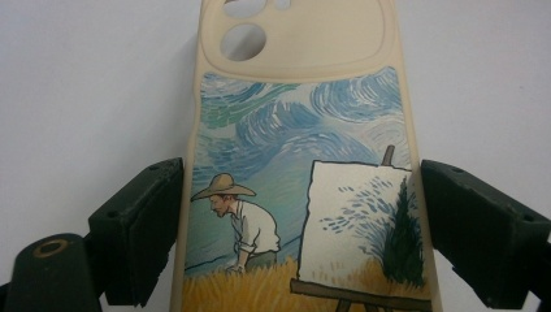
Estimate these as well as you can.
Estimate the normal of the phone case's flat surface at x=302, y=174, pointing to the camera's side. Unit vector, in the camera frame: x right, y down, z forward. [-0.04, -0.32, -0.95]
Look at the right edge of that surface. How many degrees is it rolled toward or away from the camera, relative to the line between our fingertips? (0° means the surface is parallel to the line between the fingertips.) Toward the camera by 2 degrees
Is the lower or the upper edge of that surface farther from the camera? The upper edge
